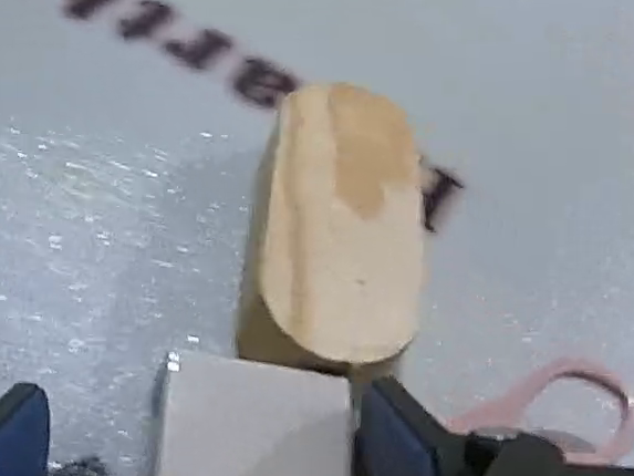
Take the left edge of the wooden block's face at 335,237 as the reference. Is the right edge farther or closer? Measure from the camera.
Farther

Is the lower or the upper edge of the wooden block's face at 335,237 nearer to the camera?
The lower edge

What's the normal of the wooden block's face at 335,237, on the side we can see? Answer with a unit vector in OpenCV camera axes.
(0.28, -0.58, -0.77)

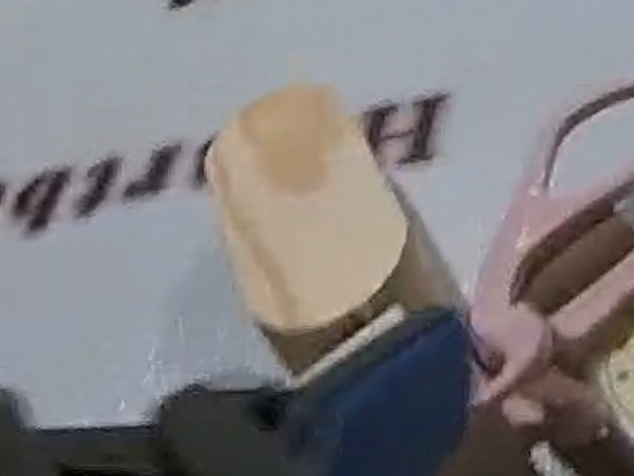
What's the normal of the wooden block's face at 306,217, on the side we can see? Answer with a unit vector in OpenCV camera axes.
(-0.41, -0.68, -0.61)

